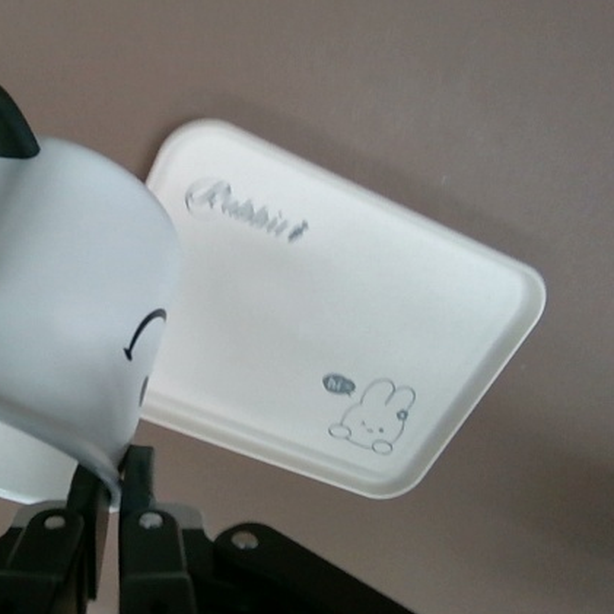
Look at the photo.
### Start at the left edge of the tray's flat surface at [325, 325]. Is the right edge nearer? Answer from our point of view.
No

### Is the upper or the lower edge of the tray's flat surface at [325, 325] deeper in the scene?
Lower

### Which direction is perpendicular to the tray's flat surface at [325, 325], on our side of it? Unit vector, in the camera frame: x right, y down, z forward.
(0.29, 0.40, -0.87)

